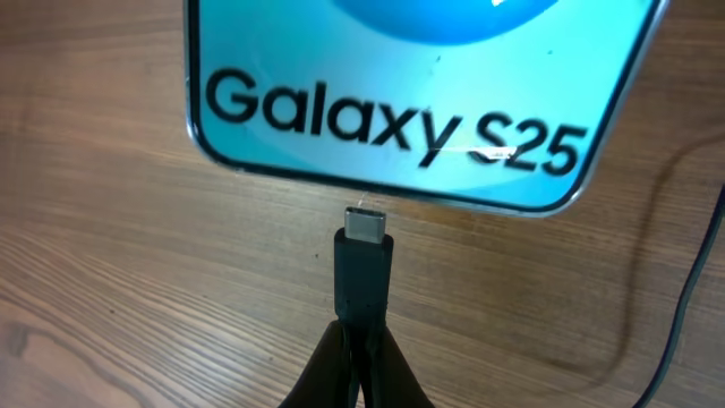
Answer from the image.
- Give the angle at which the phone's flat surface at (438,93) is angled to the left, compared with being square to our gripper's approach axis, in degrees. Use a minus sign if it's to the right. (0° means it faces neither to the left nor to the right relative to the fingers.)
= 1
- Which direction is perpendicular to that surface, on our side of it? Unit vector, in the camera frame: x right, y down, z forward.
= x=-0.01, y=0.33, z=-0.94
